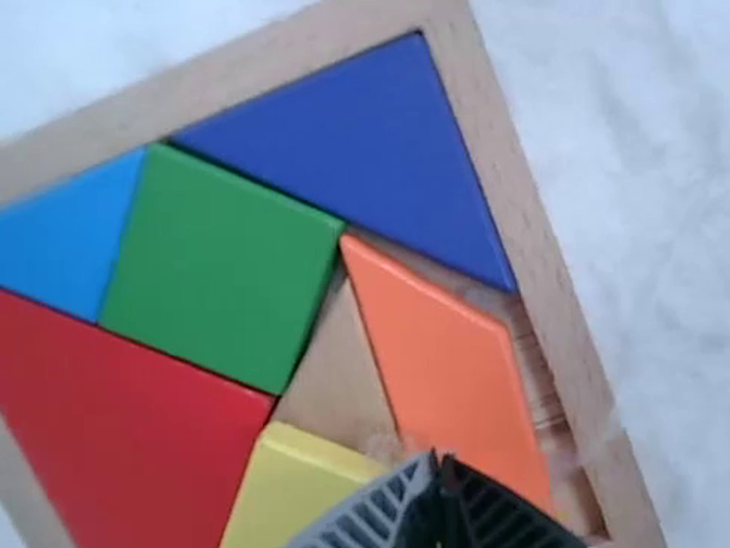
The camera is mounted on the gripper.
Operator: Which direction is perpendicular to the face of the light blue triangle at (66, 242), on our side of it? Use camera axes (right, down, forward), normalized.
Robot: (-0.17, 0.12, -0.98)
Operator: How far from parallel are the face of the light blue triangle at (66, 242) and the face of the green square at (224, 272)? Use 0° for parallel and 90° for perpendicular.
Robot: 0 deg
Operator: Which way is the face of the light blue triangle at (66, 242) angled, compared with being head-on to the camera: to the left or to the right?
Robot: to the left
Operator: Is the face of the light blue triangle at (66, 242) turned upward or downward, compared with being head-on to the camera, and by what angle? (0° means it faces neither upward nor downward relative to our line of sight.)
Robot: downward by 7 deg
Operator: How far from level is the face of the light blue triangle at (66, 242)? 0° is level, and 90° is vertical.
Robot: 3 deg
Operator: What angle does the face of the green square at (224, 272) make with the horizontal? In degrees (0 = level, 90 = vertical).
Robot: 3 deg
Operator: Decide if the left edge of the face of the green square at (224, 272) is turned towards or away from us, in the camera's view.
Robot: away from us
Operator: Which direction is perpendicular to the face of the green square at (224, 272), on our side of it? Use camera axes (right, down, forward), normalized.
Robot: (-0.17, 0.12, -0.98)
